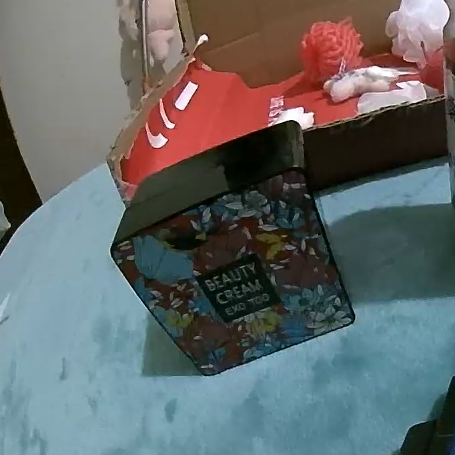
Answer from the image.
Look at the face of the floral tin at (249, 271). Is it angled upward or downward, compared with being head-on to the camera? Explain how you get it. Normal (right, down, forward): x=-0.06, y=0.54, z=-0.84
Result: down
